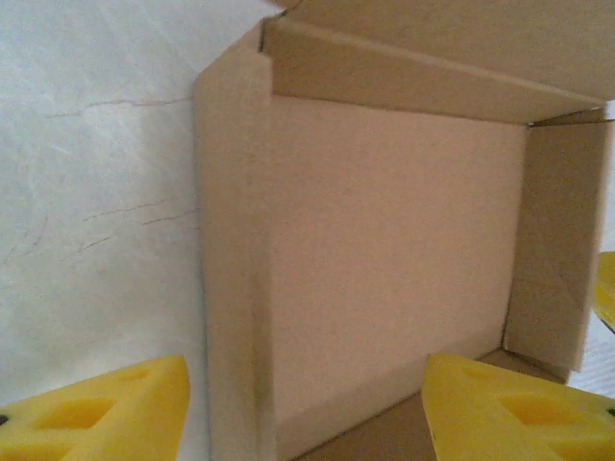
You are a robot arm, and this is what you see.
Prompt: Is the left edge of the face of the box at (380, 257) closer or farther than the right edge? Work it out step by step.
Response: Normal (right, down, forward): (0.59, 0.17, -0.79)
Result: closer

